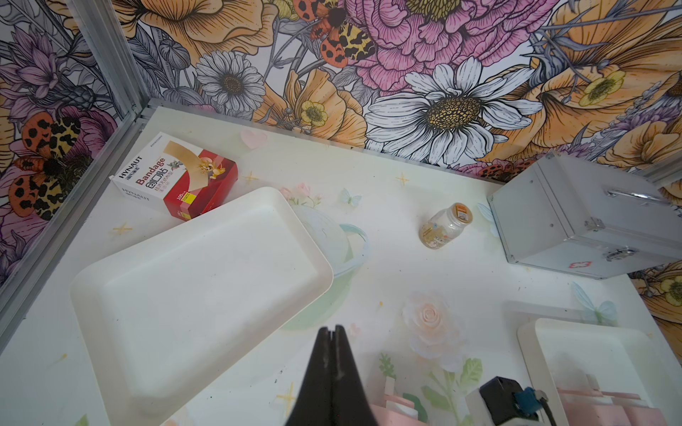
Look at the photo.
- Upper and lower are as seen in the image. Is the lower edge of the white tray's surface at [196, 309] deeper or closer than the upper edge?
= Closer.
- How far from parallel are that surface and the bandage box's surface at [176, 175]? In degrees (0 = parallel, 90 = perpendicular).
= 1°.
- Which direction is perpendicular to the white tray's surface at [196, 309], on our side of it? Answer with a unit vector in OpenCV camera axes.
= (0.27, -0.50, -0.82)
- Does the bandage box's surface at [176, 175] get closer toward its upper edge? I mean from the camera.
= No.
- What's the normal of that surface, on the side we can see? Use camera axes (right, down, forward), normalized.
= (0.26, -0.49, -0.83)
